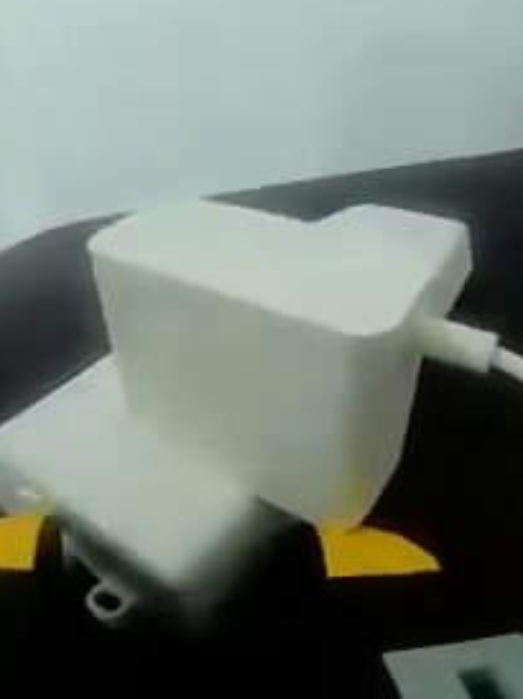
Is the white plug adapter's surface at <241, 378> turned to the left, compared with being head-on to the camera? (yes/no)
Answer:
Yes.
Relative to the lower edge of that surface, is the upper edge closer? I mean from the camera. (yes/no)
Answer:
Yes.
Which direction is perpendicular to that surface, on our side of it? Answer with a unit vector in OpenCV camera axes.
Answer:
(-0.56, 0.52, -0.65)
